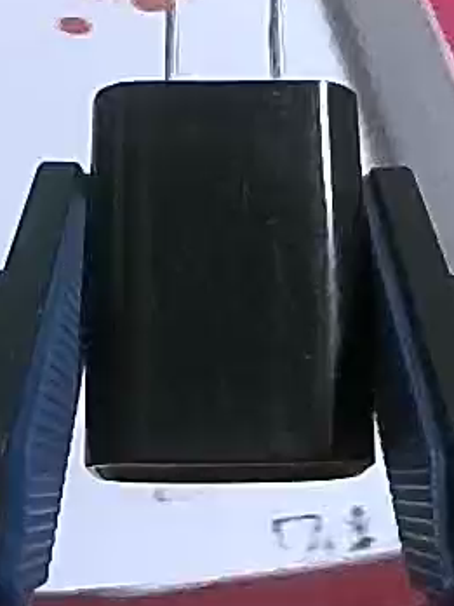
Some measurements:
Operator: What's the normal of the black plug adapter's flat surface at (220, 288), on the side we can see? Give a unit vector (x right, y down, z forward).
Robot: (-0.05, -0.10, -0.99)
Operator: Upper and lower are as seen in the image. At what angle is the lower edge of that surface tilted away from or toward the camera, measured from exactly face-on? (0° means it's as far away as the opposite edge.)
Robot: 7° toward the camera
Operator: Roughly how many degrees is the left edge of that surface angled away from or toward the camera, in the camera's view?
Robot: 3° away from the camera
